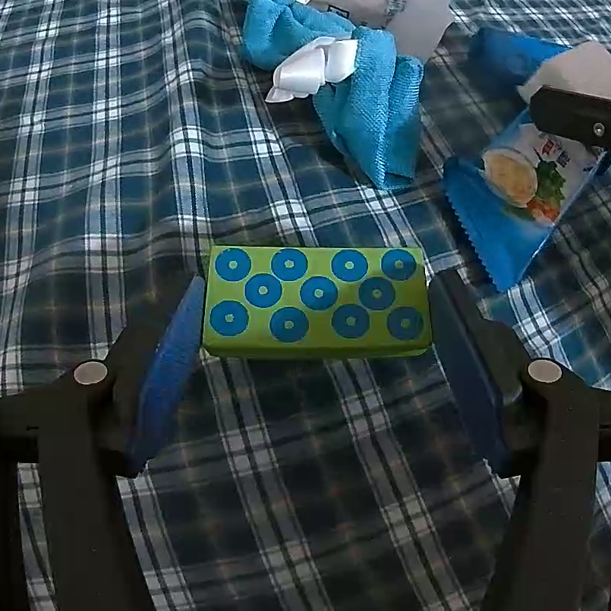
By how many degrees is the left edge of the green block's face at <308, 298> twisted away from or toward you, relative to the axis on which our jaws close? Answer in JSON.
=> {"direction": "toward", "degrees": 3}
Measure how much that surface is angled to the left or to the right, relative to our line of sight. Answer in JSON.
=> {"direction": "right", "degrees": 2}
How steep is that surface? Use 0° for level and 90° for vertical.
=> 6°
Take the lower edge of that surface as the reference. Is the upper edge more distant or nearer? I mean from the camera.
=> More distant
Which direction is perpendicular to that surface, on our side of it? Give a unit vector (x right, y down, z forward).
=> [0.03, -0.31, -0.95]
